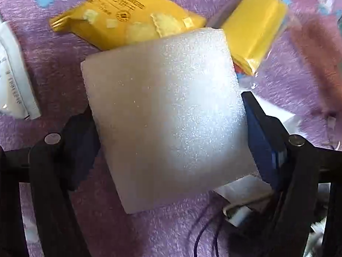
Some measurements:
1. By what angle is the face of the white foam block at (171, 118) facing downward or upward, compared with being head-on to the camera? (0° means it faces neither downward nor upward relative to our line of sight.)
Down by 7 deg.
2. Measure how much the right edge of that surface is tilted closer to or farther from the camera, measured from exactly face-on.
Farther by 7 deg.
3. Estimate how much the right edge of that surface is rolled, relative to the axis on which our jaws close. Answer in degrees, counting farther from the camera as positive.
7
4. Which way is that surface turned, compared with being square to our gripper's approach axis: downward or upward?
Up.
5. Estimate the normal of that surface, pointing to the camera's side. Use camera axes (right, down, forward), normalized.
x=0.12, y=0.16, z=-0.98
